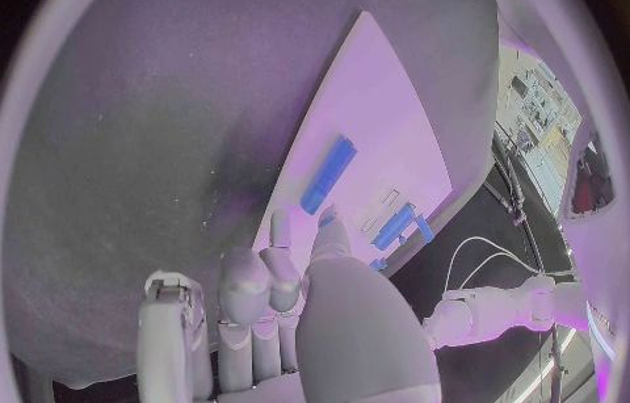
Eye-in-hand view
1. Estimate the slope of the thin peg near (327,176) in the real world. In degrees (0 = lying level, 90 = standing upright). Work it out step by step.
Ends: upper (349,141); lower (305,210)
Axis, lower to upper (right, down, forward): x=0.58, y=-0.74, z=-0.35
Up: x=0.43, y=0.69, z=-0.58
Result: 4 degrees
